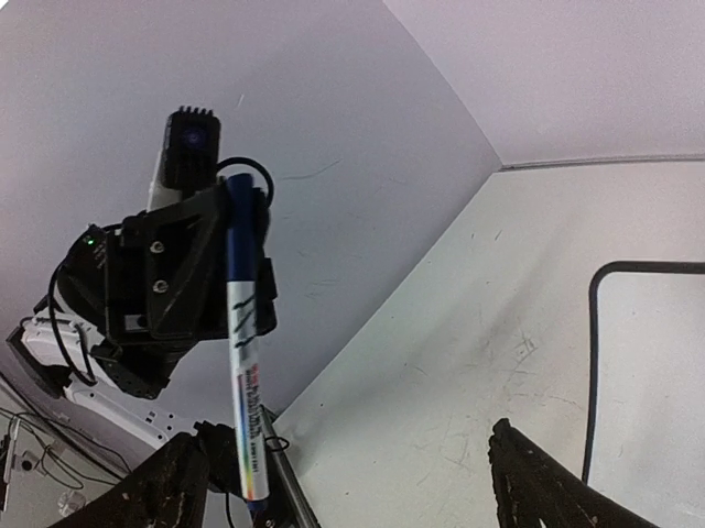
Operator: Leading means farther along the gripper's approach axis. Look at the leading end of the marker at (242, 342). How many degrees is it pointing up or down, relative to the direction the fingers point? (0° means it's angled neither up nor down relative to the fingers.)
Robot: up by 54°
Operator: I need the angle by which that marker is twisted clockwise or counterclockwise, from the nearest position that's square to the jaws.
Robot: counterclockwise by 3°
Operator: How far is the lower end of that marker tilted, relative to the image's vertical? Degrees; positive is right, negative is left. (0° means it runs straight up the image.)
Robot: 2
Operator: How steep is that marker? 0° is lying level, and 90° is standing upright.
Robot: 40°
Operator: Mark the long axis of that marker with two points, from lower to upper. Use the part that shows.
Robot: (256, 509) and (243, 174)
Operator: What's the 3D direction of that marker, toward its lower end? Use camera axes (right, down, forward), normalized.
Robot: [0.05, 0.99, -0.16]
